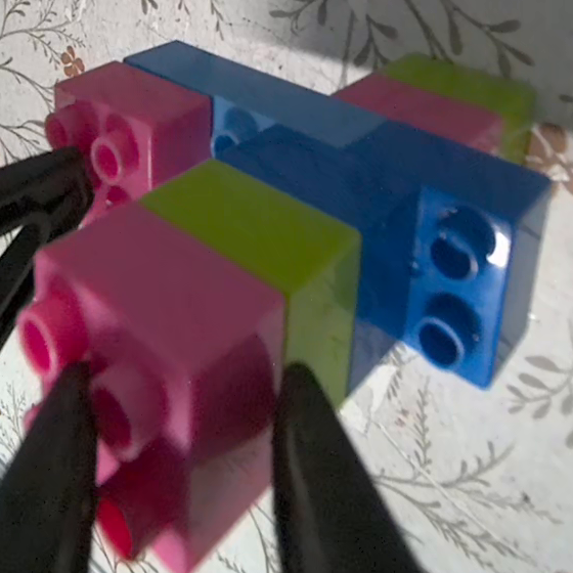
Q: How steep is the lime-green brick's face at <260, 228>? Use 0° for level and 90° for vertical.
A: 88 degrees
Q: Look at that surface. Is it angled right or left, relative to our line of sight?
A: right
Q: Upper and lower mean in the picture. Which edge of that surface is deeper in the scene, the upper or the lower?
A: the upper edge
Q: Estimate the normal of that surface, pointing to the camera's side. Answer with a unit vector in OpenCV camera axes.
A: [0.12, -0.78, -0.61]
